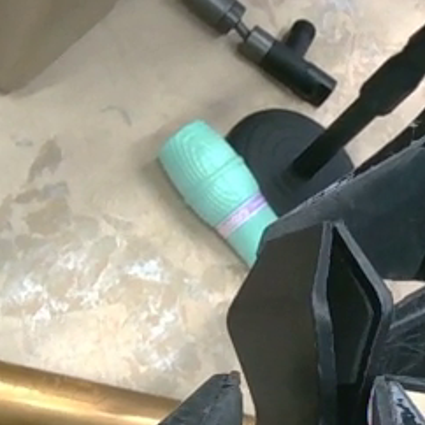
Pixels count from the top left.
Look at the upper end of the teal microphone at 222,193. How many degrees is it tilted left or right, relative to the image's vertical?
38° left

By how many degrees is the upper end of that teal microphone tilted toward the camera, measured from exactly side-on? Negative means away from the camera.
2

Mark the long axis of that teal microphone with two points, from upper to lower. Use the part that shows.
174,133 and 267,252

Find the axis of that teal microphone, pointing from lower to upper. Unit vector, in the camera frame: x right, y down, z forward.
x=-0.61, y=-0.79, z=-0.04

